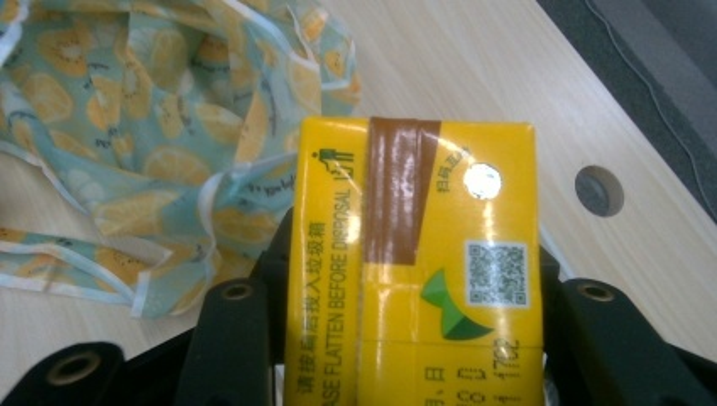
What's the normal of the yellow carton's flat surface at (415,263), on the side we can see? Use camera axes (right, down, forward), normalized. [-0.04, -0.17, -0.98]
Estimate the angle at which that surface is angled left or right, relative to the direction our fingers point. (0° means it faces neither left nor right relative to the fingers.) 3° left.
